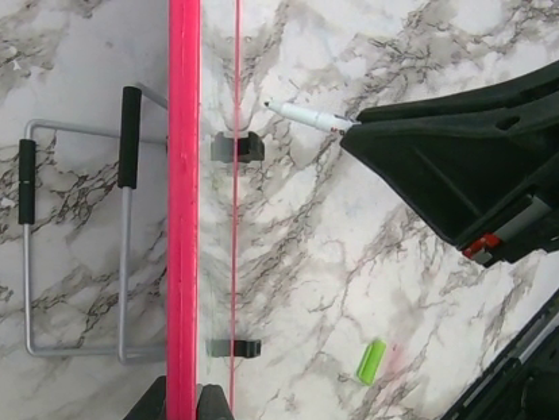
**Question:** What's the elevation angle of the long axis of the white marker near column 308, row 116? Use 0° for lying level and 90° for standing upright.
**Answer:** 49 degrees.

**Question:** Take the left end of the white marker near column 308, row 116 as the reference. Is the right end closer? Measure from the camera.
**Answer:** Yep.

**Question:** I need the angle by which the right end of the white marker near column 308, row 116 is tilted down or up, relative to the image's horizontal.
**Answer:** Down by 16 degrees.

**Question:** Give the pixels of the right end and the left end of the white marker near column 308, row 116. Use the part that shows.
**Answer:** column 352, row 129 and column 264, row 104

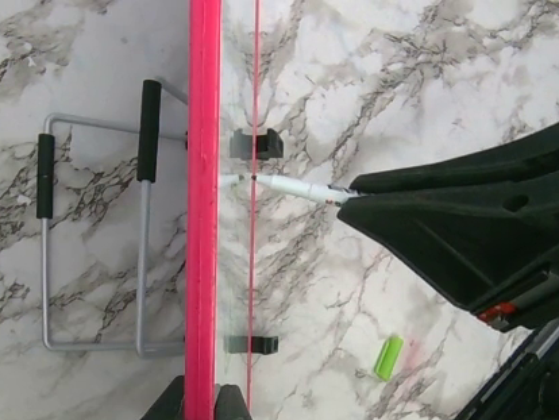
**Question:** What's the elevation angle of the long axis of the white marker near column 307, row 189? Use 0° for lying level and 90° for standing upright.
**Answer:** 45 degrees.

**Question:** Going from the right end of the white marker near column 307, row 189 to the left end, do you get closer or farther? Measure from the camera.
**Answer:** Farther.

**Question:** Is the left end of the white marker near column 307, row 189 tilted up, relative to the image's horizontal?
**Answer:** Yep.

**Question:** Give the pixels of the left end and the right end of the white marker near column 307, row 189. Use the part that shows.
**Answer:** column 254, row 178 and column 360, row 201

